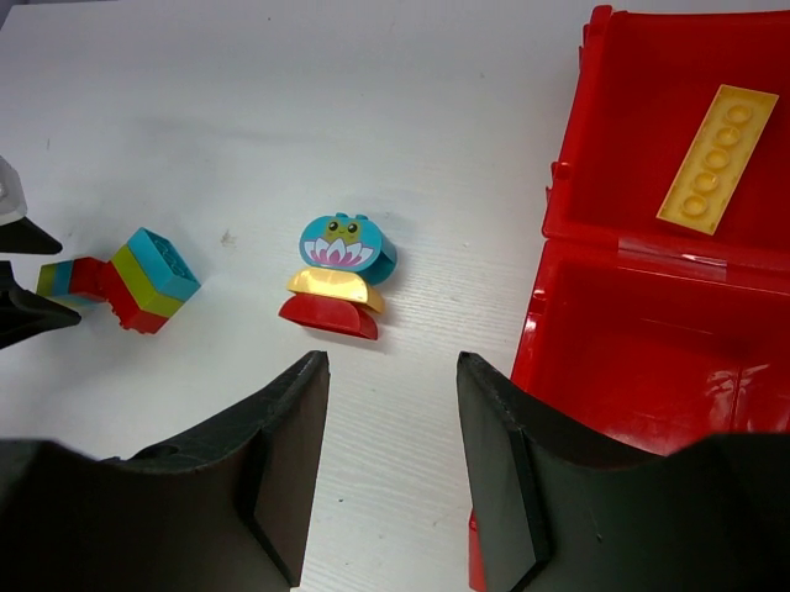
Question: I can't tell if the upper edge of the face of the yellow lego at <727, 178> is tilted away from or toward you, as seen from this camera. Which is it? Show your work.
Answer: Normal (right, down, forward): [-0.34, -0.29, -0.90]
Result: Away from me

